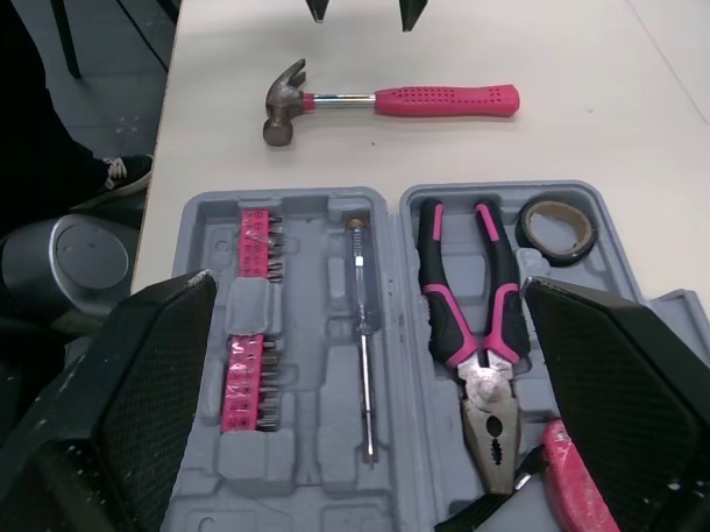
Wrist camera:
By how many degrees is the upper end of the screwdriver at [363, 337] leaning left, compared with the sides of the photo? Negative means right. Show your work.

Ends: upper [355, 219]; lower [372, 466]
Result: 4

